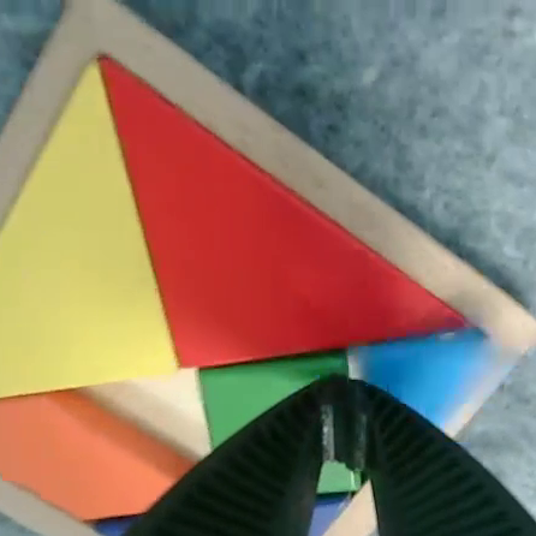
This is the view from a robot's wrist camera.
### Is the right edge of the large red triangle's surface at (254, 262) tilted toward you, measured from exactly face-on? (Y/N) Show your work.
Normal (right, down, forward): (-0.21, 0.22, -0.95)
Result: Y

